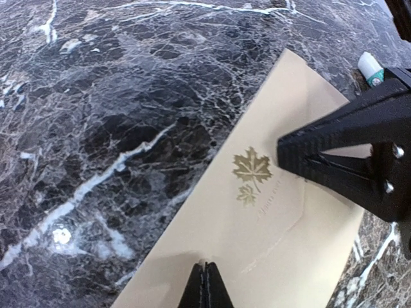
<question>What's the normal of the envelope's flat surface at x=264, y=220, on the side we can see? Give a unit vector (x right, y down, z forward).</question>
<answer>(0.19, -0.32, -0.93)</answer>
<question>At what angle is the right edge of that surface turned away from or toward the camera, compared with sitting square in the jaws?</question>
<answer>11° away from the camera</answer>
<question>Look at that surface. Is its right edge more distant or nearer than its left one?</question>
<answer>More distant</answer>
